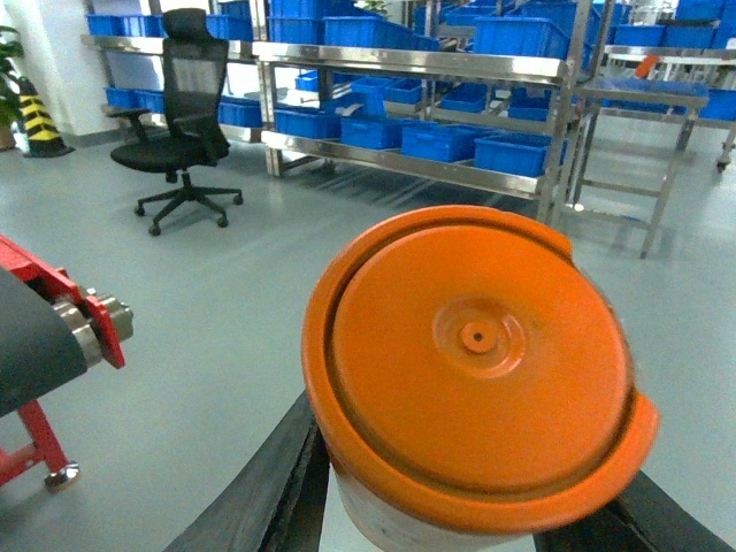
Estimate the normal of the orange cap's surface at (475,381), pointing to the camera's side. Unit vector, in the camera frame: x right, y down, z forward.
(0.00, -0.24, -0.97)

